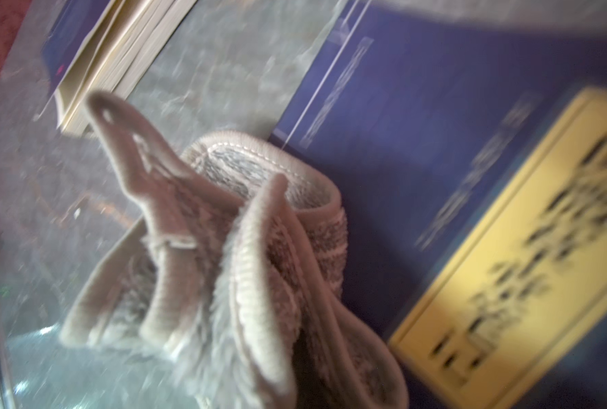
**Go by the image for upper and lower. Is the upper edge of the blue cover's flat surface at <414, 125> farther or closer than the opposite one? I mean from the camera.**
farther

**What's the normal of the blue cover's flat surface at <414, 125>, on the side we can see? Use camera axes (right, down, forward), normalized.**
[-0.37, -0.18, -0.91]

